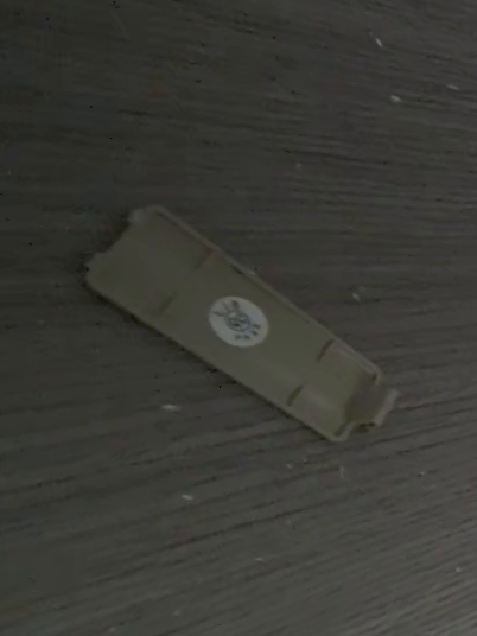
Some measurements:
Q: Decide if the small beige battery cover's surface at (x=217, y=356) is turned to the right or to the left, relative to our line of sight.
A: Right.
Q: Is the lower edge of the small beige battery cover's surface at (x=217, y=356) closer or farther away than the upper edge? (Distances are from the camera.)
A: Closer.
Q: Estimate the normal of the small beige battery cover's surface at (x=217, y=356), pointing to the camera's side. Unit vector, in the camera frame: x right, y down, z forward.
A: (0.49, -0.18, -0.85)
